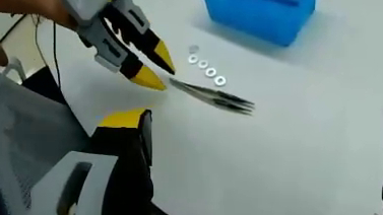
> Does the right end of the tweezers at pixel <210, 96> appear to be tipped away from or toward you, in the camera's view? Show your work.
Ends: right <254, 109>; left <168, 80>
Axis, left to right (right, down, forward): (0.81, 0.31, -0.50)
Result: toward me
